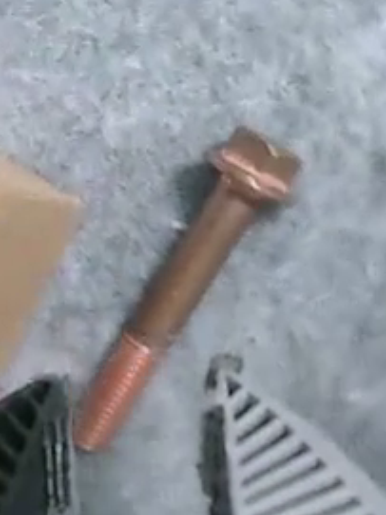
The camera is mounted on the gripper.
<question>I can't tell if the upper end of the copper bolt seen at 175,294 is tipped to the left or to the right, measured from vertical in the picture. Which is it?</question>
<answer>To the right.</answer>
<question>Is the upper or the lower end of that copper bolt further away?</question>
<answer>The lower end.</answer>
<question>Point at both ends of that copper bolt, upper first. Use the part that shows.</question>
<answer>273,142 and 77,446</answer>
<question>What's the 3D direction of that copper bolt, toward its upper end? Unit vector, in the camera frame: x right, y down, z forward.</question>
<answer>[0.52, -0.82, -0.23]</answer>
